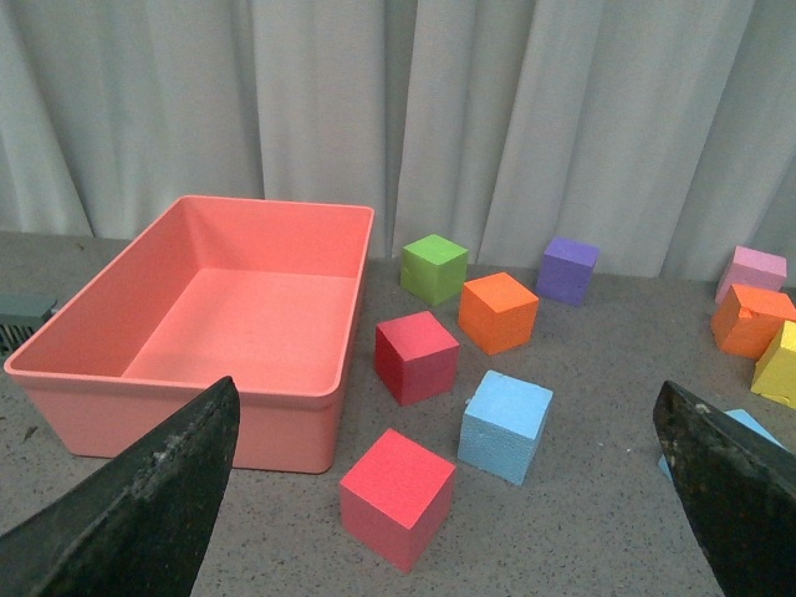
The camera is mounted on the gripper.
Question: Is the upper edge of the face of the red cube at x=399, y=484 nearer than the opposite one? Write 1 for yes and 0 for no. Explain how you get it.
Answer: Normal (right, down, forward): [0.05, -0.82, -0.57]
Result: 0

